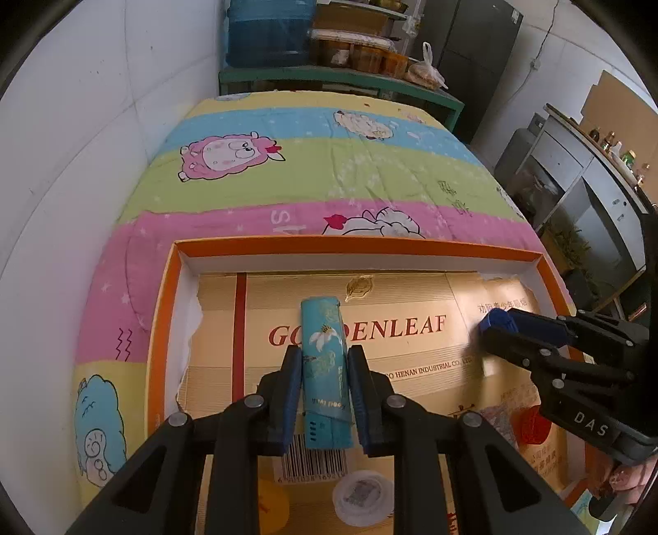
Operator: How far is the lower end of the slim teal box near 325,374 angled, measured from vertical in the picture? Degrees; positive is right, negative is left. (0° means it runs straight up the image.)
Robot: 3
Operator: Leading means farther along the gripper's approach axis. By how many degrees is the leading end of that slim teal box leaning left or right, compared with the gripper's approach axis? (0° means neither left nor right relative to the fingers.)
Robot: 3° left
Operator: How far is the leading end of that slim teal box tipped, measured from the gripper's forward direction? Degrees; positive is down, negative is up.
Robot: -37
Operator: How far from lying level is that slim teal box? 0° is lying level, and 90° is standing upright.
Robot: 6°
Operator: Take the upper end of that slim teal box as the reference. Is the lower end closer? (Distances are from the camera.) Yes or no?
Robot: Yes
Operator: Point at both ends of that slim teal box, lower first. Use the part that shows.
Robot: 329,450 and 321,296
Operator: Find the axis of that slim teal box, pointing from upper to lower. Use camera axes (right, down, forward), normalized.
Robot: (0.06, 0.74, -0.67)
